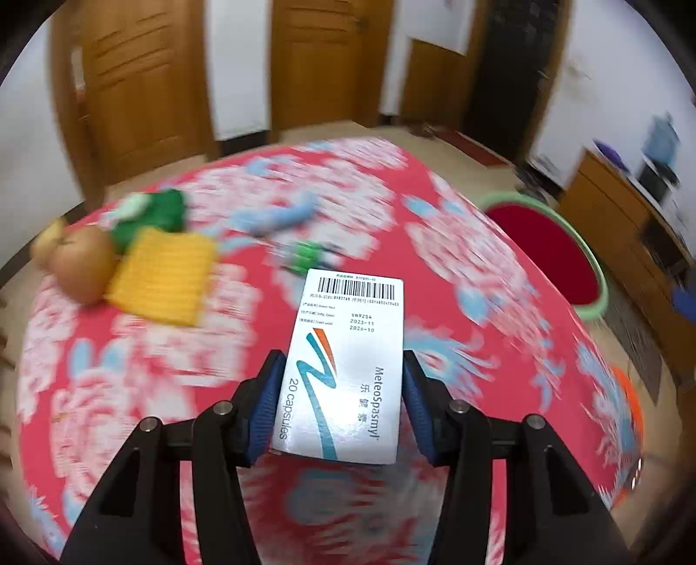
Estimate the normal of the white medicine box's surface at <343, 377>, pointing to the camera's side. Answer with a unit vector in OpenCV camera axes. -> [0.05, -0.56, -0.83]
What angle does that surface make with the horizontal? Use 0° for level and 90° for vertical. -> 6 deg
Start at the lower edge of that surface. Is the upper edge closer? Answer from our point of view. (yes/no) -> no
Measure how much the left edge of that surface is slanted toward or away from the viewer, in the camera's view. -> toward the viewer by 2 deg
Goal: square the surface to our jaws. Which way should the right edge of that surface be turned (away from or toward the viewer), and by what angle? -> turn it toward the viewer by 1 deg
